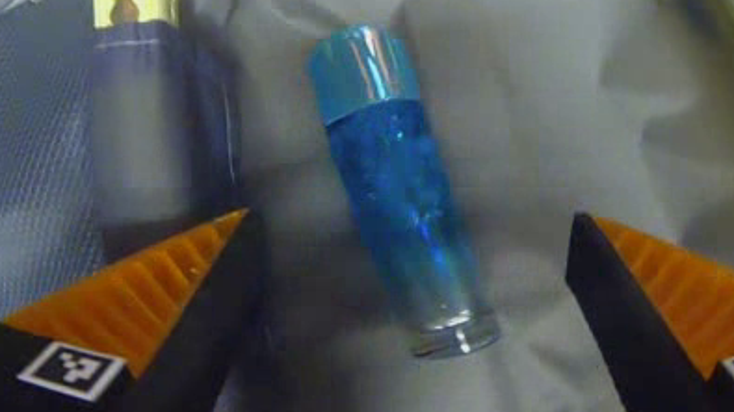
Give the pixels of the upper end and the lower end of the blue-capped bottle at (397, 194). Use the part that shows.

(341, 29) and (460, 355)

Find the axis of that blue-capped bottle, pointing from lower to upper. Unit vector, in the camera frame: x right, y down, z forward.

x=-0.29, y=-0.95, z=-0.08

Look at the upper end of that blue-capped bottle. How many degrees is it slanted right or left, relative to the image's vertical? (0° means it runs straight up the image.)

left by 20 deg

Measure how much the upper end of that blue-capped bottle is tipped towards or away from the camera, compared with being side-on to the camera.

towards the camera by 5 deg

